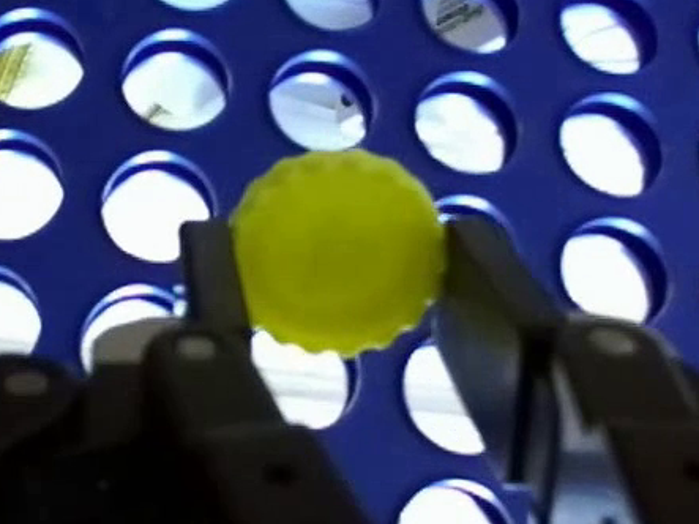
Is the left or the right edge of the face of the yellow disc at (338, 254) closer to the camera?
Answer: The left edge.
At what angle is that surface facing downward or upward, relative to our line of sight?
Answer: 1° upward.
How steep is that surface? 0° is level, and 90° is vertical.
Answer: 73°.
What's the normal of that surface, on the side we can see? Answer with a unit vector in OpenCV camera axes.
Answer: [0.19, 0.00, -0.98]
